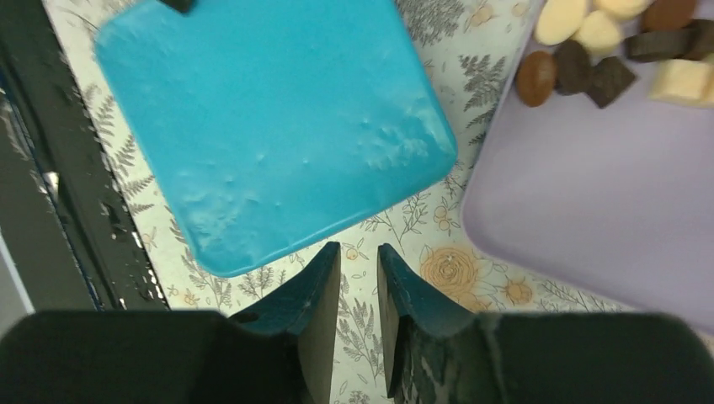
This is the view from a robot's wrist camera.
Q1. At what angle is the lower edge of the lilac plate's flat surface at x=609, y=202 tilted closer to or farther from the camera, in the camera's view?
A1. 6° farther from the camera

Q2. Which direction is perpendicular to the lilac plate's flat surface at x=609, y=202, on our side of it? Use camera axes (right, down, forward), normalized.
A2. x=-0.11, y=0.08, z=-0.99

